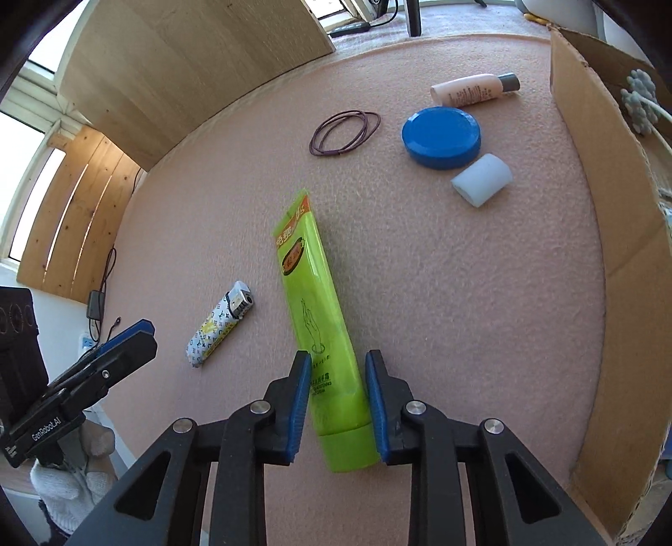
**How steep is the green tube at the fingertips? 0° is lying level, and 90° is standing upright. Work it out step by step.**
Ends: upper (288, 193); lower (358, 468)
Axis, lower to upper (right, down, forward): x=-0.25, y=-0.84, z=0.48
Up: x=-0.46, y=-0.29, z=-0.84
Result: 2°.

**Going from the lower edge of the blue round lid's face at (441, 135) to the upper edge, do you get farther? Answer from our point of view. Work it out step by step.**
Normal (right, down, forward): x=-0.45, y=-0.25, z=-0.85
Result: Yes.

